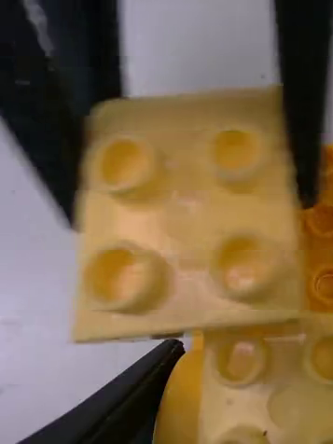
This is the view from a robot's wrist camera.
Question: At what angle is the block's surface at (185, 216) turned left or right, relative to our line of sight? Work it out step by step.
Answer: Normal (right, down, forward): (-0.32, -0.24, -0.92)
Result: Left by 16 degrees

